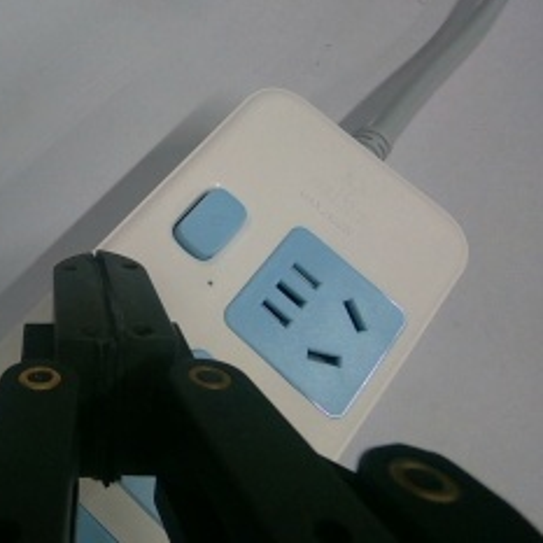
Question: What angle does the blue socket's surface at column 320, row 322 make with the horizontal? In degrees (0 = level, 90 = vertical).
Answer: 1 degree.

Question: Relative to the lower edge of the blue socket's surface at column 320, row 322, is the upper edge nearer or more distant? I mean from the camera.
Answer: More distant.

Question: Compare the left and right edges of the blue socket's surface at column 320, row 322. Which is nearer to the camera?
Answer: Left.

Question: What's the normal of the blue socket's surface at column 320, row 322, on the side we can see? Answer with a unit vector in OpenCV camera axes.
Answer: x=0.45, y=-0.30, z=-0.84

